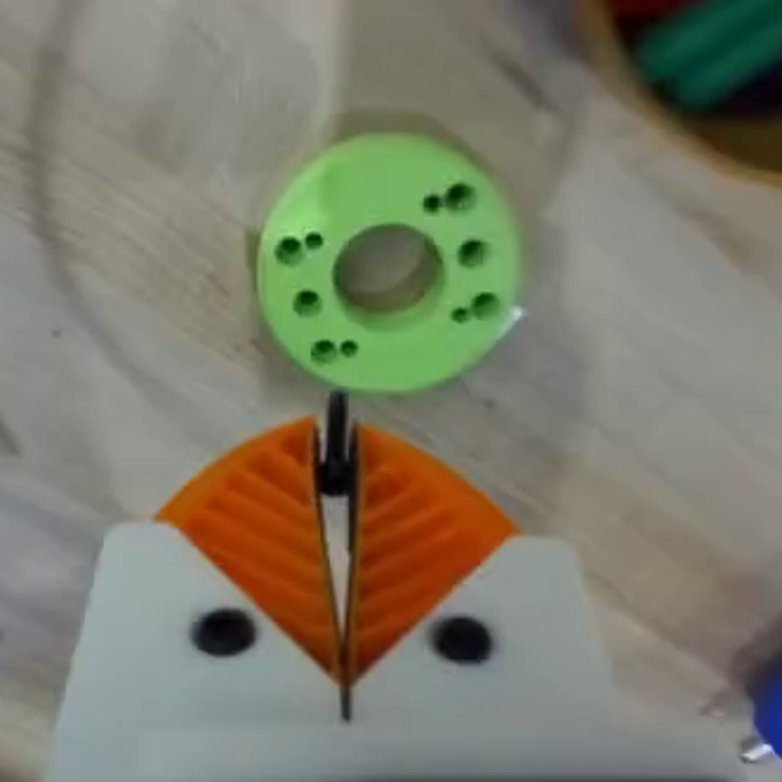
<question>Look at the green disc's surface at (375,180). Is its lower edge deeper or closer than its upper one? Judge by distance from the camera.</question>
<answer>Deeper.</answer>
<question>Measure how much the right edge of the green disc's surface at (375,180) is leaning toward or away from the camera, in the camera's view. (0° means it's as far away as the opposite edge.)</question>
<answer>3° away.</answer>
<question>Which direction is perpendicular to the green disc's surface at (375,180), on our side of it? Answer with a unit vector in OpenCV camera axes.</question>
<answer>x=0.07, y=0.47, z=-0.88</answer>
